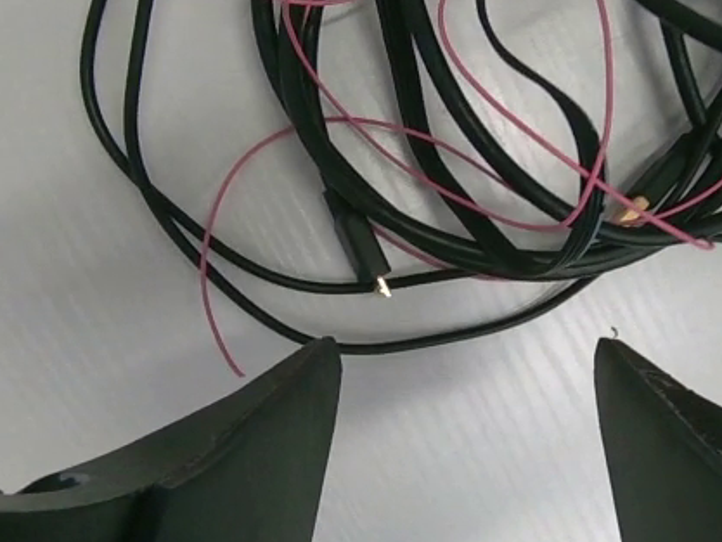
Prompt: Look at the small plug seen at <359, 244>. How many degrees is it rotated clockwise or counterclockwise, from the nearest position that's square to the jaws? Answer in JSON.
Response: {"direction": "CCW", "degrees": 31}

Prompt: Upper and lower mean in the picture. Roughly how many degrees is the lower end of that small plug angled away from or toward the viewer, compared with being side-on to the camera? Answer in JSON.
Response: {"direction": "away", "degrees": 6}

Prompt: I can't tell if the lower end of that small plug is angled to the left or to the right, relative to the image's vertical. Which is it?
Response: right

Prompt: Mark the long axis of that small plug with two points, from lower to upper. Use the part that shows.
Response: <388, 298> and <330, 189>

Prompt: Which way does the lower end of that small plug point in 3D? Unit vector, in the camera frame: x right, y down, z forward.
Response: (0.46, 0.88, 0.13)

